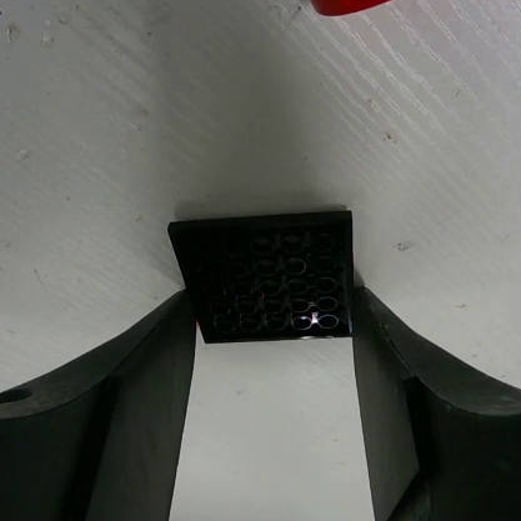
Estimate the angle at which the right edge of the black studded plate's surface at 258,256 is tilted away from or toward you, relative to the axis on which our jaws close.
1 deg toward.

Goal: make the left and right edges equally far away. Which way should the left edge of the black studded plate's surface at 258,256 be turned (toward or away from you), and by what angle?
Turn it 5 deg toward me.

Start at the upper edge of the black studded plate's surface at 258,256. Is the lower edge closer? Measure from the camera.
No.

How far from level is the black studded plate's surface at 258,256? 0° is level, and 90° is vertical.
2 deg.

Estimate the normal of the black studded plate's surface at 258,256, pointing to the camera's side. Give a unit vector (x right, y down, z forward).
x=-0.06, y=0.66, z=-0.75

